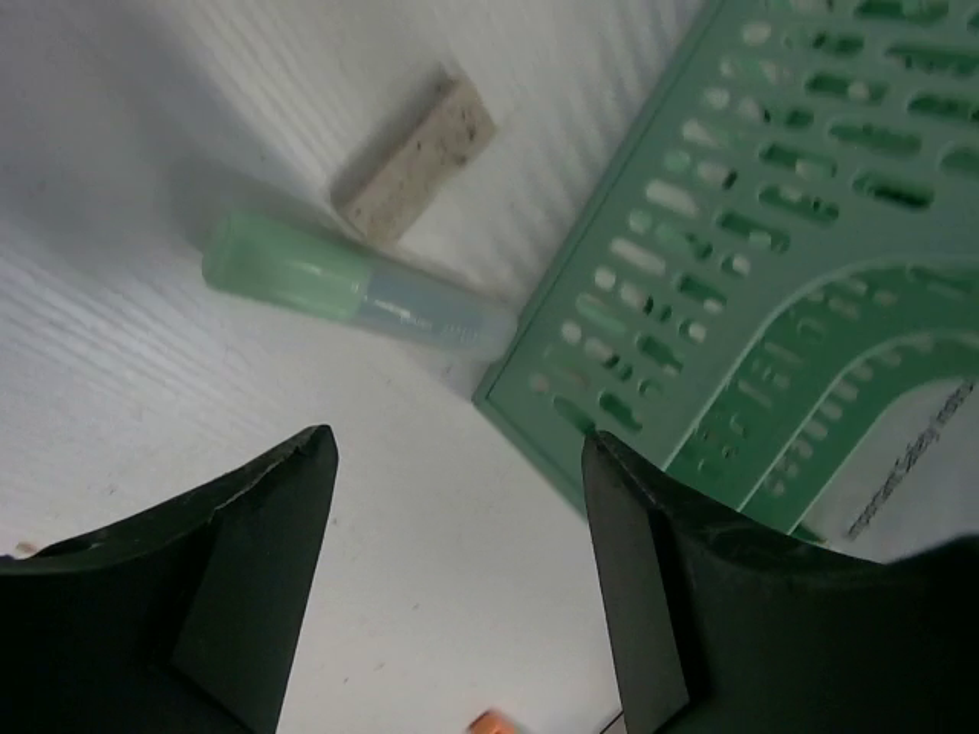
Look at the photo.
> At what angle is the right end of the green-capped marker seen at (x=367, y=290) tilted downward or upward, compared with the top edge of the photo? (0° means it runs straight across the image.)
Downward by 18 degrees
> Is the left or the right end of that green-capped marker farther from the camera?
The right end
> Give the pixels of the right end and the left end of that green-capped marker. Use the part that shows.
(x=512, y=338) and (x=208, y=237)
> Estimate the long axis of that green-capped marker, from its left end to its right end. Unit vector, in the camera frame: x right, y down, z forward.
[0.67, 0.18, 0.72]
